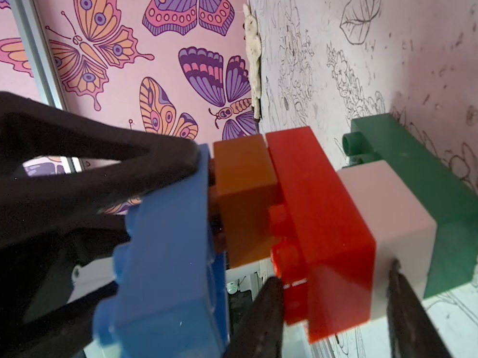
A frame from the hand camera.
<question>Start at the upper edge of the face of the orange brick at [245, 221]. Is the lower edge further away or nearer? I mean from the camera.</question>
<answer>further away</answer>
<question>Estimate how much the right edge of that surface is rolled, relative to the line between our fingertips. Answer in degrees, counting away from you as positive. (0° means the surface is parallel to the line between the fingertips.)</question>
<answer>18</answer>
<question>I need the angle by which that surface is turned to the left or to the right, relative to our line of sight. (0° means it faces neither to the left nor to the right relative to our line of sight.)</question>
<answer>right by 6 degrees</answer>
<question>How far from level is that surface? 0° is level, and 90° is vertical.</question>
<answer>87 degrees</answer>
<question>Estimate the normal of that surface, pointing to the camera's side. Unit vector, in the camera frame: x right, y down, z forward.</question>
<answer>(0.06, 0.51, -0.86)</answer>
